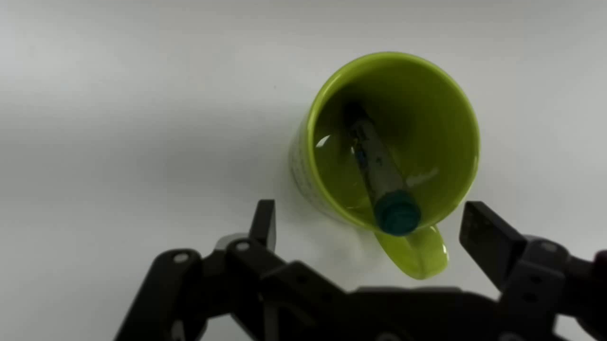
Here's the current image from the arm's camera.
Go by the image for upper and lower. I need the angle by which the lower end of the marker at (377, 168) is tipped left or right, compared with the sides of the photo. Right by 24°
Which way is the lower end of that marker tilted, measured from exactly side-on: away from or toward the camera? Toward
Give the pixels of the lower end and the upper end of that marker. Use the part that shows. (406, 234) and (348, 103)
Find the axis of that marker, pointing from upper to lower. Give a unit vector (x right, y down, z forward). [0.07, 0.56, -0.82]
